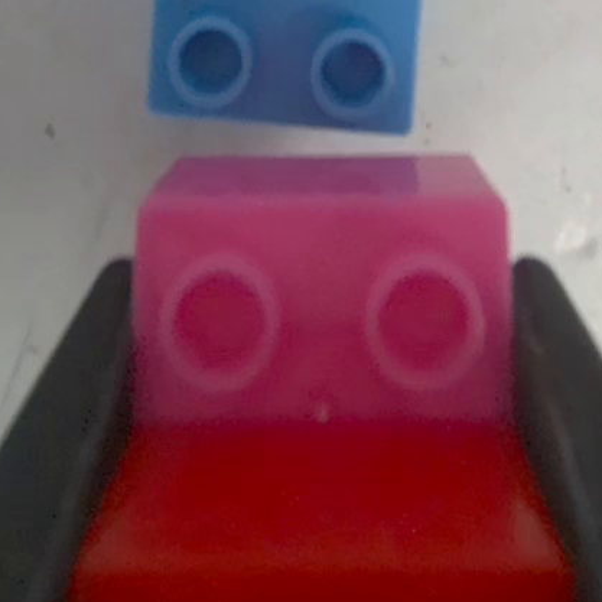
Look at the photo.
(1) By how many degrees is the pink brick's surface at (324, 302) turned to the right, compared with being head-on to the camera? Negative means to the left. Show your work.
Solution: Normal (right, down, forward): (-0.03, 0.34, -0.94)
Result: -1
